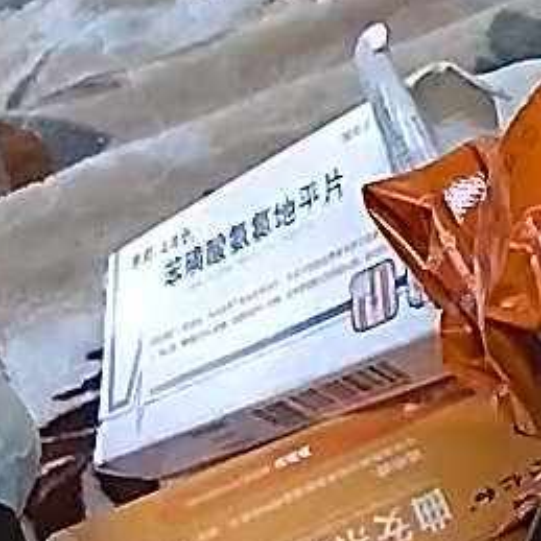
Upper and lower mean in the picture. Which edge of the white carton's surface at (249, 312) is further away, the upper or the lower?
upper
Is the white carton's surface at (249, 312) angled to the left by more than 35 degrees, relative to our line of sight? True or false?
true
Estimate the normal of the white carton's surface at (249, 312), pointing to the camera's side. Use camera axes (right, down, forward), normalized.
[-0.75, -0.28, -0.59]
